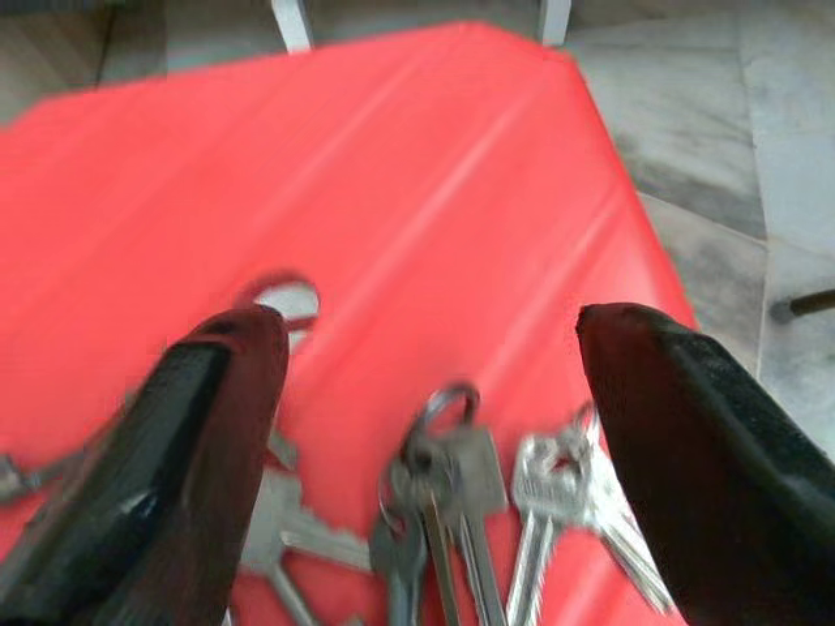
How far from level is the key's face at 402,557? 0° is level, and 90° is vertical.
16 degrees
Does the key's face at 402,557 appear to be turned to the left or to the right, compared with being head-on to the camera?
to the left
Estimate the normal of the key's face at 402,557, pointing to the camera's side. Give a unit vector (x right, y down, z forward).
[-0.33, -0.48, -0.81]
